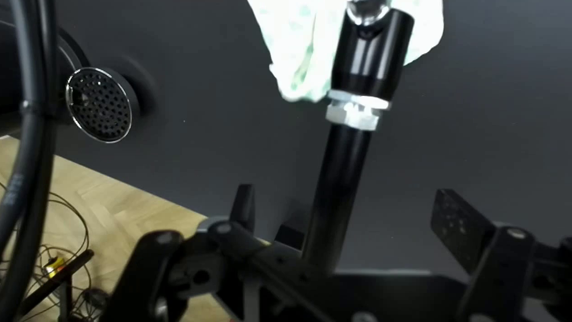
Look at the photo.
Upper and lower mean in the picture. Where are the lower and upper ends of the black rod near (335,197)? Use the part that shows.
(317,270) and (352,127)
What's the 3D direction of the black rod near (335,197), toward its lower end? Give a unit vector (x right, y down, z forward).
x=-0.19, y=0.94, z=0.27
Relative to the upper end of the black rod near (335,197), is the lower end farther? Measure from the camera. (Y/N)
Y
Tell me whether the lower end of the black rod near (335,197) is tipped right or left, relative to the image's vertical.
left
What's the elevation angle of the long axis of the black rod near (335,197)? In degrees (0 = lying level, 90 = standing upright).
11°
